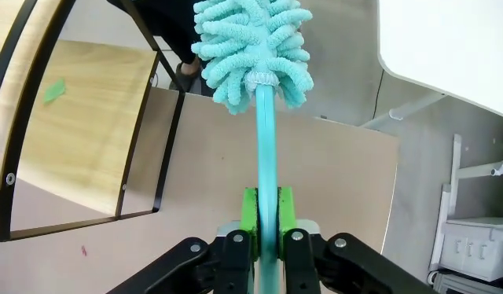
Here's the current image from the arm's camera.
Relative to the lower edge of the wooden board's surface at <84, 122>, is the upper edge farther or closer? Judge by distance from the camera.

farther

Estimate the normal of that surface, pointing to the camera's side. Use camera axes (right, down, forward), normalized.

(0.03, -0.14, -0.99)

